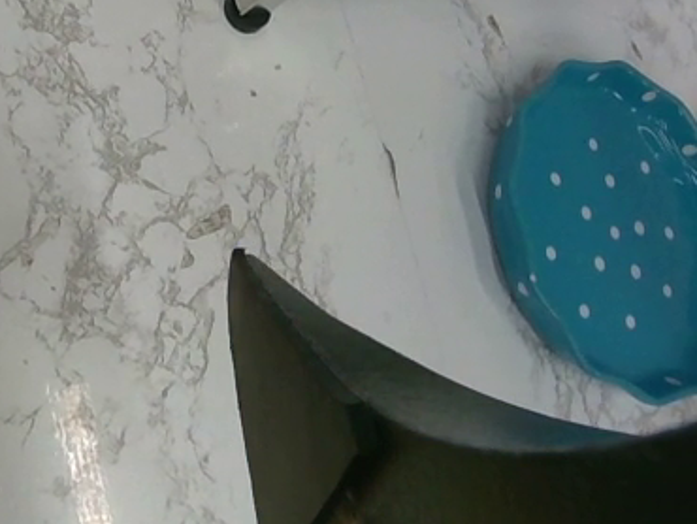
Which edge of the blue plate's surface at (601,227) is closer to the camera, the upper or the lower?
lower
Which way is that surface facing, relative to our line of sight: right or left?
right
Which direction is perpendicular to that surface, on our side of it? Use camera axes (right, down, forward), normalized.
(0.63, -0.12, -0.77)
